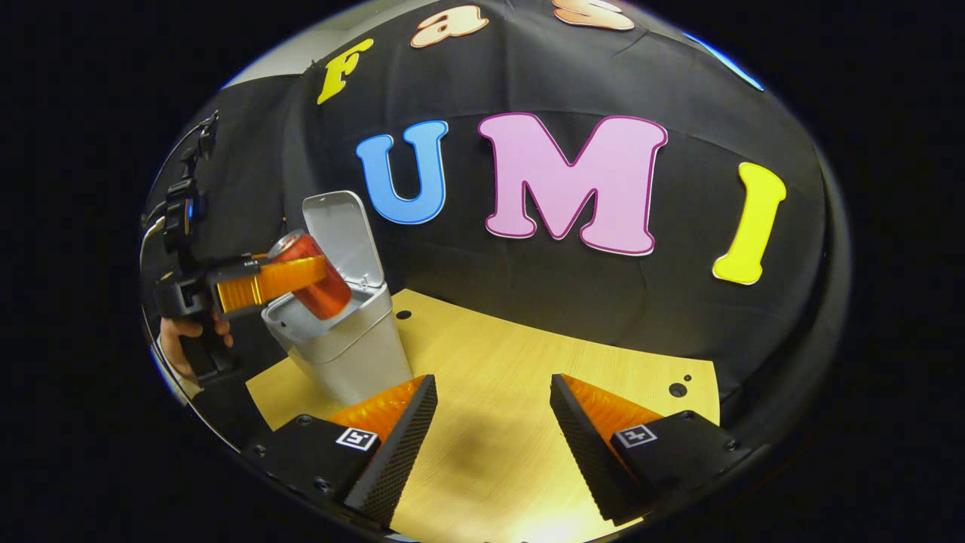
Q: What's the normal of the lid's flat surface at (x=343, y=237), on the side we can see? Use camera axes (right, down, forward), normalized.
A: x=-0.34, y=0.50, z=-0.80
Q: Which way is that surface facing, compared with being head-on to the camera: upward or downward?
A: Down.
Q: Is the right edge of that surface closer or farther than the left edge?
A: Closer.
